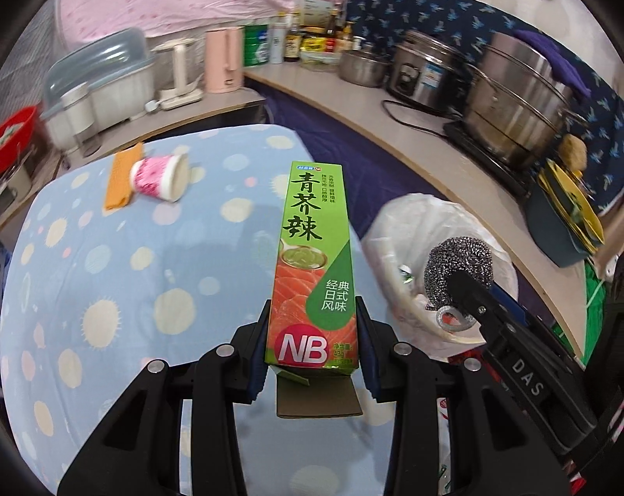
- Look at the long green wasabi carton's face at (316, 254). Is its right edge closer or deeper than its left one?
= deeper
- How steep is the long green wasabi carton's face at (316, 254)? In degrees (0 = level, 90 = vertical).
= 5 degrees
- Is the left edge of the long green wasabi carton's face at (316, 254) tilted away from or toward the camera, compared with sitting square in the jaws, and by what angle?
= 6 degrees toward the camera
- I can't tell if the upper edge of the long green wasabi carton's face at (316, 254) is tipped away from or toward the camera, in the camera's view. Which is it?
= away from the camera
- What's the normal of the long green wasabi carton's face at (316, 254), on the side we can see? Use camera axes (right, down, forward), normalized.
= [0.11, -0.62, -0.78]
